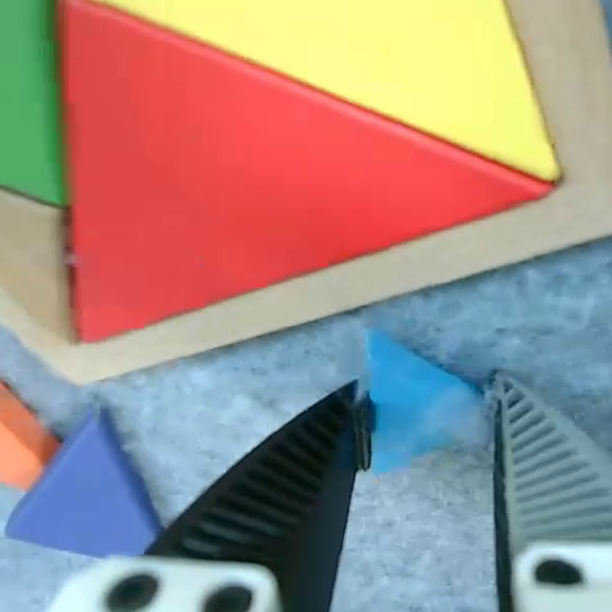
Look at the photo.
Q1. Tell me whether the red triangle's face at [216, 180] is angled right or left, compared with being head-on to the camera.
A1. left

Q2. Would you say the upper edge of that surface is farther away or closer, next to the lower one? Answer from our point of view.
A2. closer

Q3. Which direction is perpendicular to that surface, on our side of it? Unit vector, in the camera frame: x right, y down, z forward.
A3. (-0.30, 0.61, -0.74)

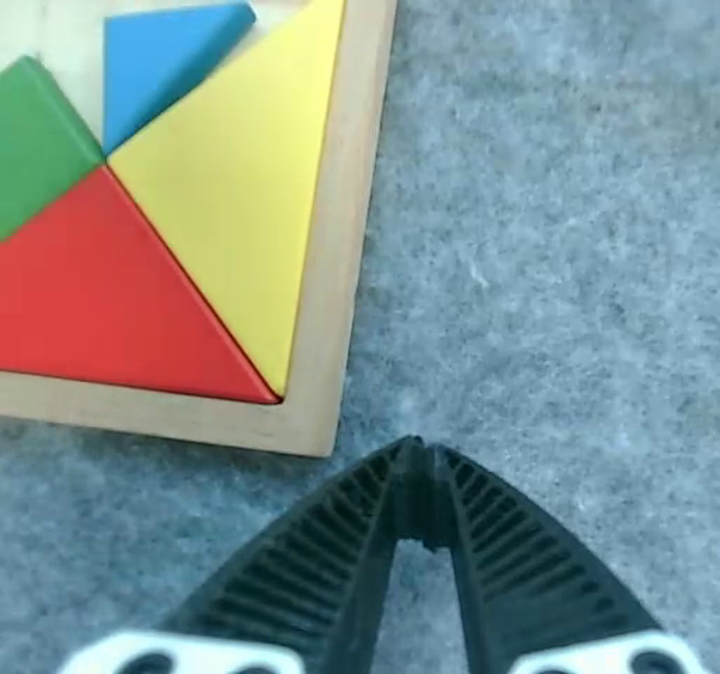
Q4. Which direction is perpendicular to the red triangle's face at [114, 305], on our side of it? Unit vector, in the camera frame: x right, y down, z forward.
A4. (-0.25, -0.13, -0.96)

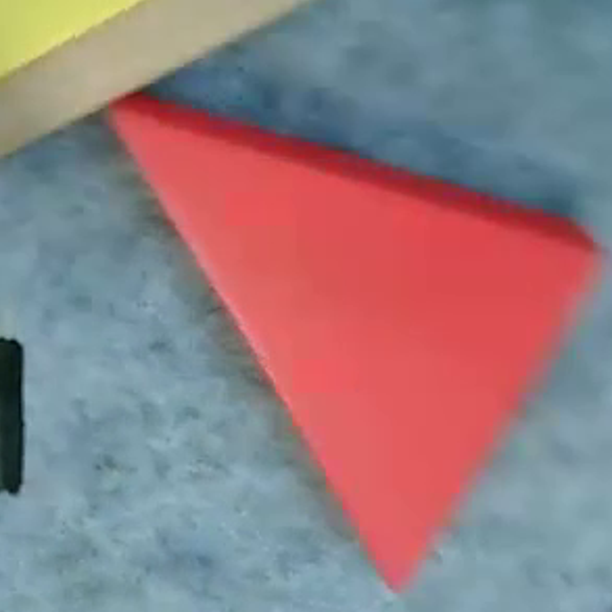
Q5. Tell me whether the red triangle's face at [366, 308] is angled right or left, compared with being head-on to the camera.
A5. right

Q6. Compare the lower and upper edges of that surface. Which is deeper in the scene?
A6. the lower edge

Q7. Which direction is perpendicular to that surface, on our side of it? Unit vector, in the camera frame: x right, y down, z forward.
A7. (0.13, 0.50, -0.86)

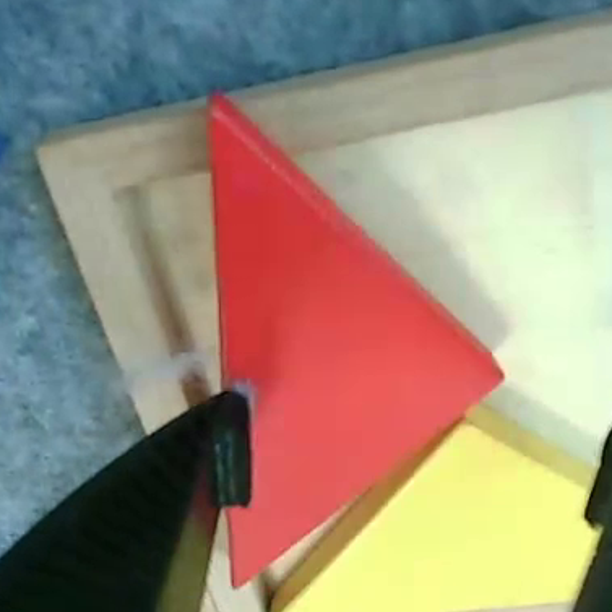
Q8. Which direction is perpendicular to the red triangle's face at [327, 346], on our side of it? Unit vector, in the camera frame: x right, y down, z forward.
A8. (0.00, 0.51, -0.86)

